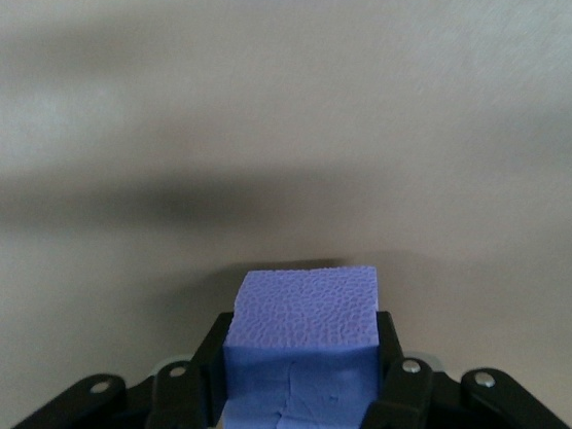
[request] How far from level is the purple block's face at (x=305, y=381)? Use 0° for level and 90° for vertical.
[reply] 4°
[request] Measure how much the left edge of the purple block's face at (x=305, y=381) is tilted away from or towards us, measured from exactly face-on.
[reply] 7° away
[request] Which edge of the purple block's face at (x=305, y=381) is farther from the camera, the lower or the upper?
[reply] lower
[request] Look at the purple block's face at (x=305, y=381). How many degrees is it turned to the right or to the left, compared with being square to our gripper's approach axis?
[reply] 3° left
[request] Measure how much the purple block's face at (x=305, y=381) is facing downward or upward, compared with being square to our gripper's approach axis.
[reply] 0°
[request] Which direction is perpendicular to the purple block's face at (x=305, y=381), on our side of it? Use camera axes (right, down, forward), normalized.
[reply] x=-0.16, y=0.20, z=-0.97
